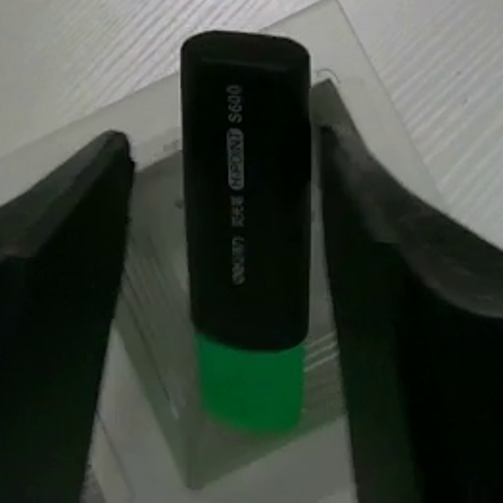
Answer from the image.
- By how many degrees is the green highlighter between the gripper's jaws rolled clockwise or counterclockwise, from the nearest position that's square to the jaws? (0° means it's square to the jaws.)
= Counterclockwise by 3°
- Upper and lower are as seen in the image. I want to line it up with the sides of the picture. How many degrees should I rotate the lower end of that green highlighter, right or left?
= Turn it left by 3°
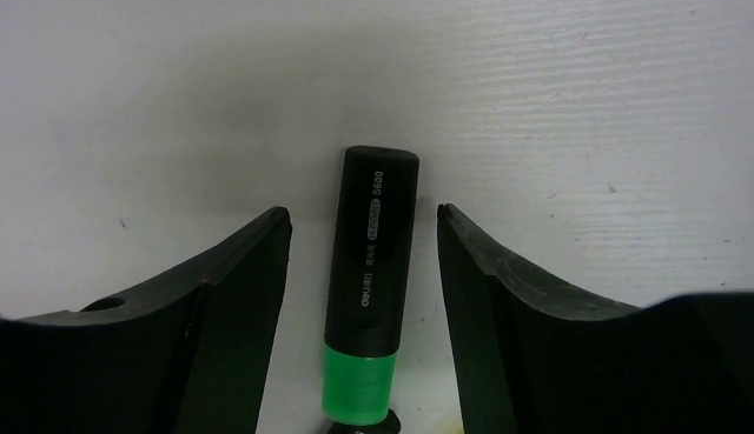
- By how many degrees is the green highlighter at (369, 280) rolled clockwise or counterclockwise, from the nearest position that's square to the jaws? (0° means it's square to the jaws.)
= Clockwise by 10°
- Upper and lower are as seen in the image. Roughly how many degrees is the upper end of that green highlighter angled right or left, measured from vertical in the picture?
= Right by 8°
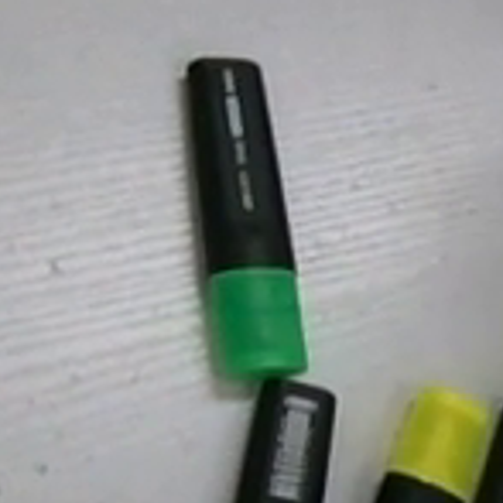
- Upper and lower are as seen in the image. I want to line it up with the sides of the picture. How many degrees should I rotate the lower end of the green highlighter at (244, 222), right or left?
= Turn it left by 6°
